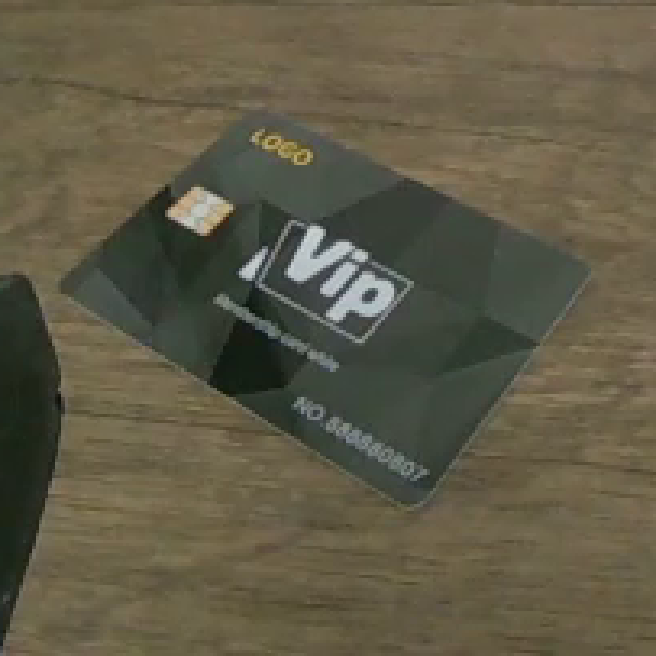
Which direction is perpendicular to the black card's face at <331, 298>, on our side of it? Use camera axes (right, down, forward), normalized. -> (-0.19, -0.59, -0.79)
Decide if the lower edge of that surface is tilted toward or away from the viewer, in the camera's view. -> toward
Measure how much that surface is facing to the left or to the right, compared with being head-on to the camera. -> left by 14°
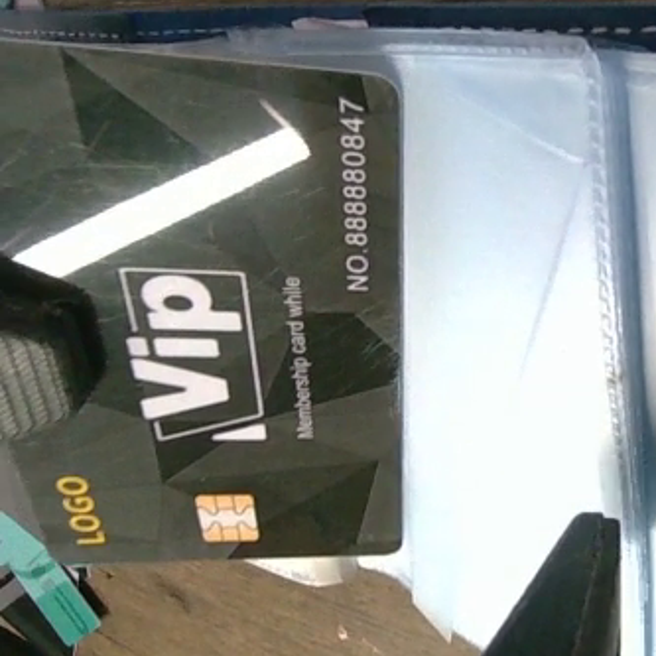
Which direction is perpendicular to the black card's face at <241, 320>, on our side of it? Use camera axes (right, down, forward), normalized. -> (-0.23, 0.54, -0.81)
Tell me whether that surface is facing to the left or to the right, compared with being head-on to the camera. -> left
